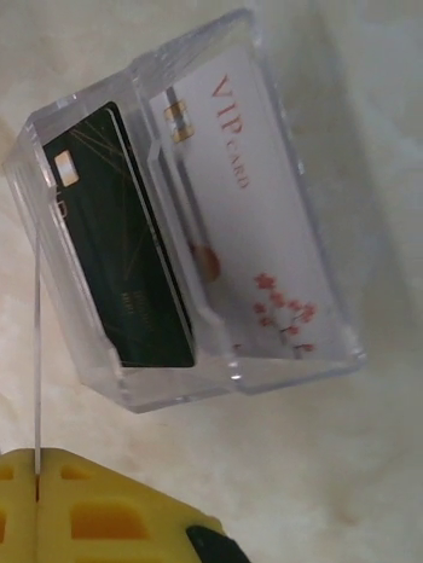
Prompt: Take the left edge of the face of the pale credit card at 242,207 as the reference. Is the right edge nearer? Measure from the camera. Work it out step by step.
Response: Normal (right, down, forward): (-0.63, 0.32, -0.71)
Result: yes

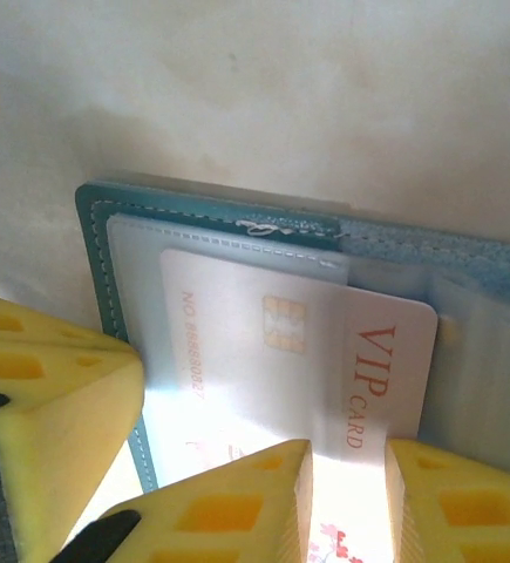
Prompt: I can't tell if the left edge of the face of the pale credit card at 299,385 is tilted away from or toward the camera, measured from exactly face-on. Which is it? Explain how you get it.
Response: Normal (right, down, forward): (-0.51, 0.39, -0.77)
Result: away from the camera

